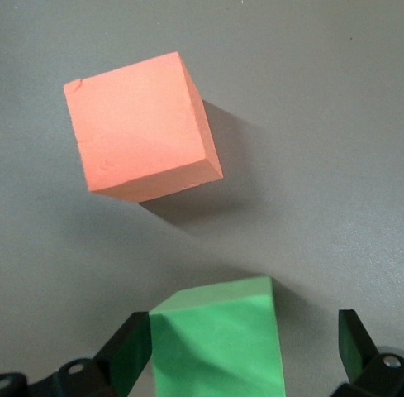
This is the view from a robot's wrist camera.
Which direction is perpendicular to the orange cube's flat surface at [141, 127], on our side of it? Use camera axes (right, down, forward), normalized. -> x=-0.22, y=-0.10, z=-0.97
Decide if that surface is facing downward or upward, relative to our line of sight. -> Up.
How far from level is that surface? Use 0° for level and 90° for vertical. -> 1°.
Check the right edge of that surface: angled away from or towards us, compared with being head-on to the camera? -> Towards.
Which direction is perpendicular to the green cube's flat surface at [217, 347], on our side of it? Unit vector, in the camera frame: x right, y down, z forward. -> x=-0.22, y=-0.11, z=-0.97
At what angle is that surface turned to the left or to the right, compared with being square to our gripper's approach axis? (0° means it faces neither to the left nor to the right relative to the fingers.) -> 2° left.
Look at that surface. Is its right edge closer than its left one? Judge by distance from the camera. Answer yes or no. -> Yes.
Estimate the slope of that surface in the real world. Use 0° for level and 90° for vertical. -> 0°.
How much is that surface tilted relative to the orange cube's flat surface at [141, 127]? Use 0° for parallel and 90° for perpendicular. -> 1°.
